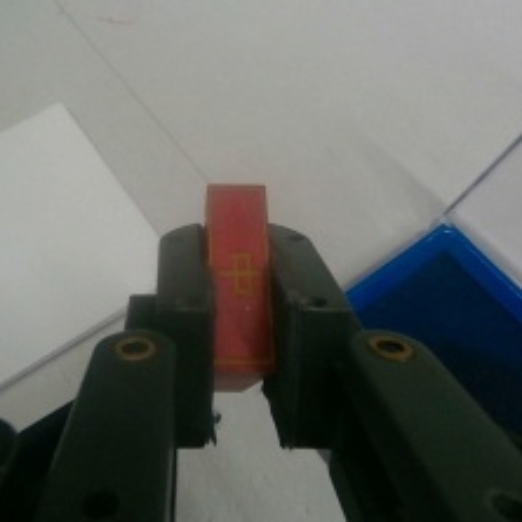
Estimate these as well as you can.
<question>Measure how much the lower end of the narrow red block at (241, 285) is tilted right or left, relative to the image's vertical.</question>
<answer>5 deg right</answer>
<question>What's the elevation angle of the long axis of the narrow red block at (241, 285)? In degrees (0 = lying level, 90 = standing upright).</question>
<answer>5 deg</answer>
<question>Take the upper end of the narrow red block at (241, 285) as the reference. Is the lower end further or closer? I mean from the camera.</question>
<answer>closer</answer>
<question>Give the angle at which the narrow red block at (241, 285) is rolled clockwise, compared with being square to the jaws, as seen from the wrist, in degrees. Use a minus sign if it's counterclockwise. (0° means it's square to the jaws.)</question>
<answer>-3</answer>
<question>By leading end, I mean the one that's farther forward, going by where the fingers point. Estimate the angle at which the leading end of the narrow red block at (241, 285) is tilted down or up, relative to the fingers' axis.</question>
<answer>48 deg up</answer>
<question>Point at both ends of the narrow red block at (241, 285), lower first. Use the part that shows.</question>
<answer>(250, 389) and (233, 185)</answer>
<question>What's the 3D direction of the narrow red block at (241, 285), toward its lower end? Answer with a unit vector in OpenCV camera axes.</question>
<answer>x=0.09, y=0.93, z=-0.36</answer>
